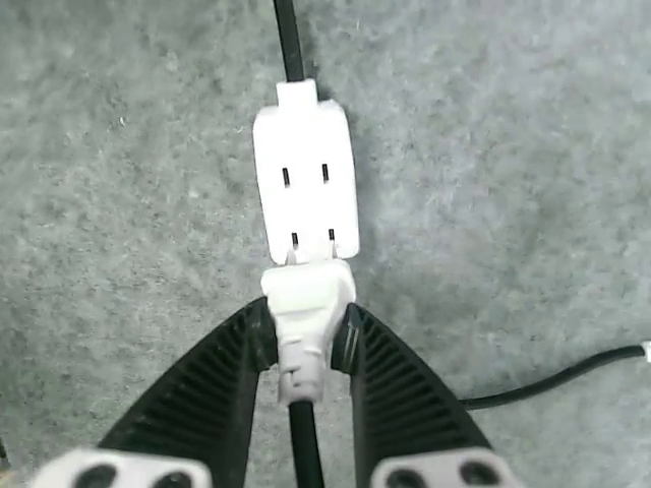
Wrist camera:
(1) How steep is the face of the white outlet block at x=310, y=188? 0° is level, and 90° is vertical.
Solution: 2 degrees.
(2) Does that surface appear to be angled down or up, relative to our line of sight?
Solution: Down.
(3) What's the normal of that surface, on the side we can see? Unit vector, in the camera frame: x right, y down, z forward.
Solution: x=0.02, y=0.40, z=-0.92
